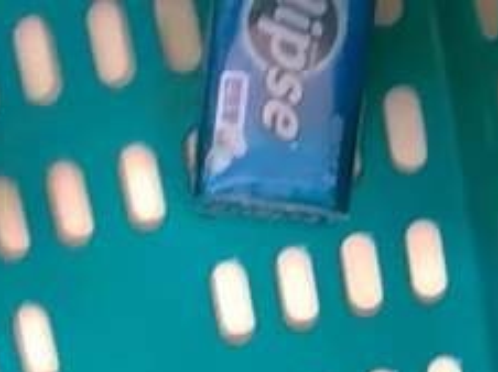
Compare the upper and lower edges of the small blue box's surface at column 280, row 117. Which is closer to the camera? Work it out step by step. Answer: Normal (right, down, forward): [0.06, -0.22, -0.97]
Result: Lower
